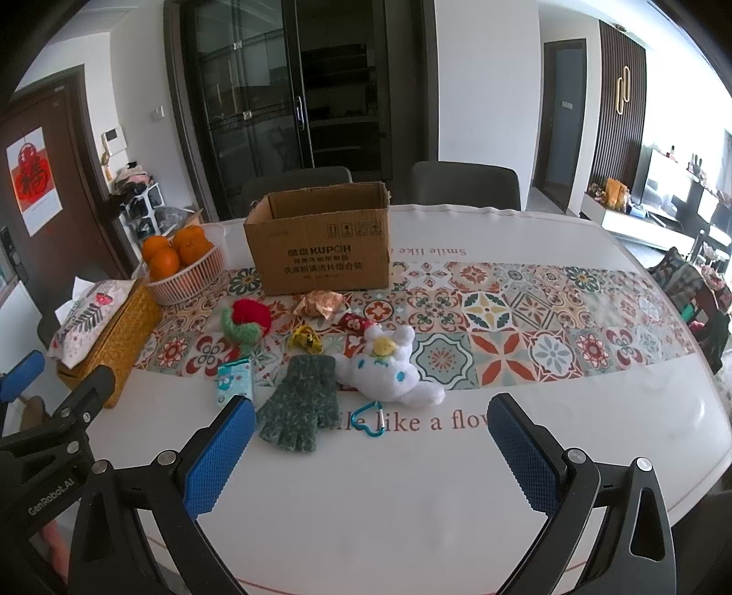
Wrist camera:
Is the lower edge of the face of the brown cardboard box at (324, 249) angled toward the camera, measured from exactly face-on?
No

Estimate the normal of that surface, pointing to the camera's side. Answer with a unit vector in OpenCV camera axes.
(0.00, 0.65, -0.76)

